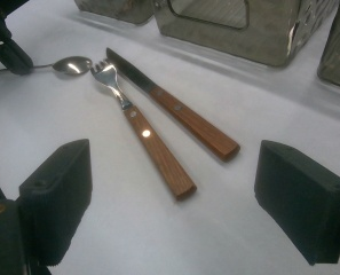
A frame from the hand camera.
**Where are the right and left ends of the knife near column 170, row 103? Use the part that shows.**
column 235, row 155 and column 104, row 51

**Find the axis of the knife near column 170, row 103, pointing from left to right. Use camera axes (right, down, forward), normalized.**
[0.60, 0.56, -0.57]

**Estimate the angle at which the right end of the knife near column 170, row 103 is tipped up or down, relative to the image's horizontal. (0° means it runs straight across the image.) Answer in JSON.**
{"direction": "down", "degrees": 38}

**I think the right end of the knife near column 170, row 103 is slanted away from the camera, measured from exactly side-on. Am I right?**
No

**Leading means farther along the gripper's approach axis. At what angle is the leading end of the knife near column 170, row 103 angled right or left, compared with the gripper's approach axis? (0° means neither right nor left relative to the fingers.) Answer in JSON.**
{"direction": "left", "degrees": 36}

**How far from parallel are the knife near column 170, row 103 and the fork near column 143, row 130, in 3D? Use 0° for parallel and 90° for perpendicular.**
8°

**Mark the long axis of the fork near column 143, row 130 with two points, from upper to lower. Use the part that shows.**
column 97, row 62 and column 188, row 196

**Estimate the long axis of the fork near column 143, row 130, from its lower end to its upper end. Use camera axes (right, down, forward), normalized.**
[-0.50, -0.66, 0.57]

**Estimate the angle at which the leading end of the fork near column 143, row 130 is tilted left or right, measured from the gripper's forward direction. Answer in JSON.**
{"direction": "left", "degrees": 30}

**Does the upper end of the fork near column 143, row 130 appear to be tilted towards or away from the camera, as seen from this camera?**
Away

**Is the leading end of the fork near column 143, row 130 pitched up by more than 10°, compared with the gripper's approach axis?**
Yes

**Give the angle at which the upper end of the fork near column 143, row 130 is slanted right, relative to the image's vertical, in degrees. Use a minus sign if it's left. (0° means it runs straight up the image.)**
-34

